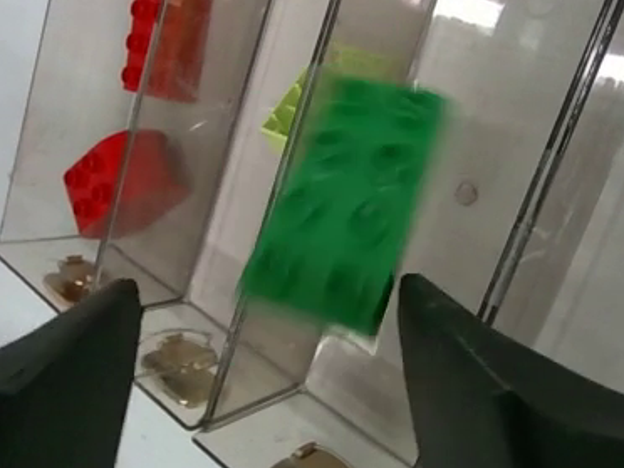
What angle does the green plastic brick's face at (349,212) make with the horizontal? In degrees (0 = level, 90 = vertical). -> 40°
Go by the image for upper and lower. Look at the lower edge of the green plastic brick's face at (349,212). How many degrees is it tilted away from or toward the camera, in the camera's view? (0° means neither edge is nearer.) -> 28° toward
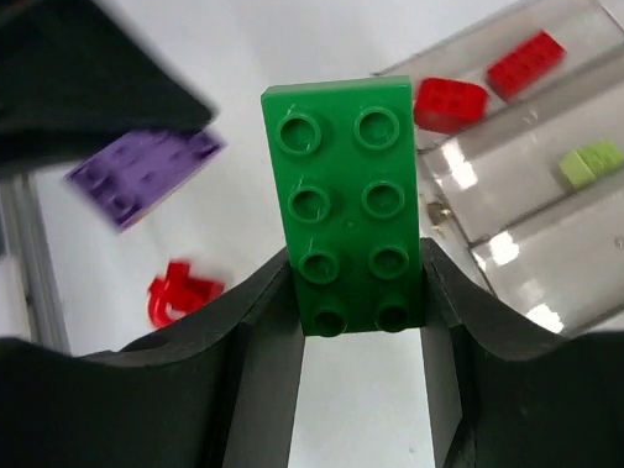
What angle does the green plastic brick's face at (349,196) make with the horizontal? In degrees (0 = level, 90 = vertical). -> 43°
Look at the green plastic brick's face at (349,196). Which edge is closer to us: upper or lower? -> upper
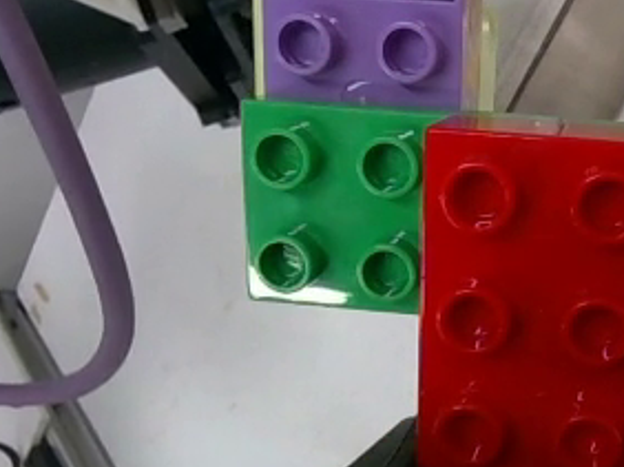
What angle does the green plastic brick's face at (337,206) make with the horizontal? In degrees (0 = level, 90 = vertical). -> 38°
